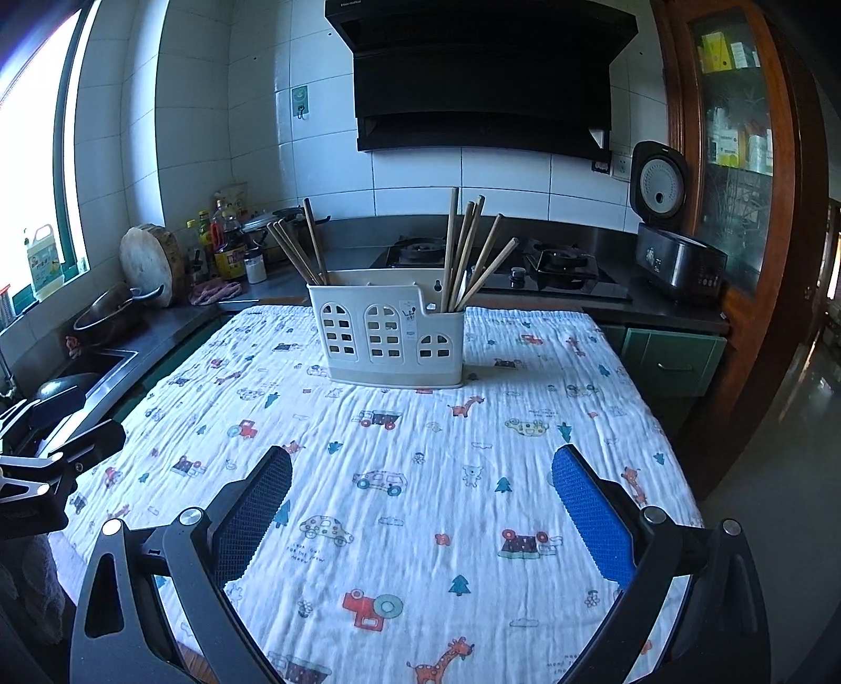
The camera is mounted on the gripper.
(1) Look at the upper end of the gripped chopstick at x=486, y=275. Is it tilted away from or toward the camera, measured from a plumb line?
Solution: Toward
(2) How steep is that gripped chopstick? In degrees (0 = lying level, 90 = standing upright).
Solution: 52 degrees
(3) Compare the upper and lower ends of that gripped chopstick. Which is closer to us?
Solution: Upper
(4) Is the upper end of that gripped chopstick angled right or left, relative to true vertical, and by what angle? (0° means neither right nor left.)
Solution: 33 degrees right
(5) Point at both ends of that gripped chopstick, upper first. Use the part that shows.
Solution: x=517, y=239 and x=454, y=311
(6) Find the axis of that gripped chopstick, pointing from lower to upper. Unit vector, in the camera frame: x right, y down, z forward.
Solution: (0.40, -0.49, -0.77)
